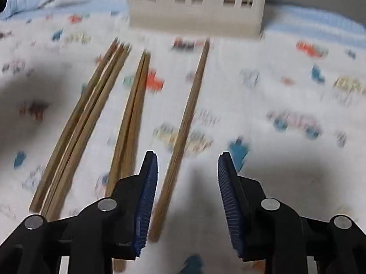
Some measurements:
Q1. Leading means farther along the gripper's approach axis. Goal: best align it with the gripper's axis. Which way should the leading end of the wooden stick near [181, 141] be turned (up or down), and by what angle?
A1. Turn it down by 32 degrees

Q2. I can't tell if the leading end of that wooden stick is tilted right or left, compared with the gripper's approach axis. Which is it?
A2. Right

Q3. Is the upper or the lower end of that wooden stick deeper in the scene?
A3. Upper

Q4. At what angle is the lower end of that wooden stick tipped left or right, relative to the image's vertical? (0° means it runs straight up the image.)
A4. Left by 16 degrees

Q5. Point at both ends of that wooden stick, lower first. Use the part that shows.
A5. [152, 241] and [209, 39]

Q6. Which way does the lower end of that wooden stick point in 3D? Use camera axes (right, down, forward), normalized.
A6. [-0.22, 0.81, -0.55]

